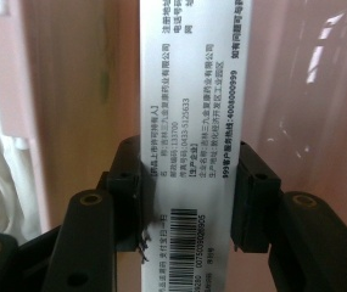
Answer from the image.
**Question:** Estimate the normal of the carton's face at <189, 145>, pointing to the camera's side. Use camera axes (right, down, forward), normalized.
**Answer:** x=0.05, y=0.27, z=-0.96

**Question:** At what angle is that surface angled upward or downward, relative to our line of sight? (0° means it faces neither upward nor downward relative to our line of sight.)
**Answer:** Down by 16°.

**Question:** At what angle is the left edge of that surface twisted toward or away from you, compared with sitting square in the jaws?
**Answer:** Away by 1°.

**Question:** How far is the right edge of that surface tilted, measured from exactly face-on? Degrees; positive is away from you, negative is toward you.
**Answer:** 6

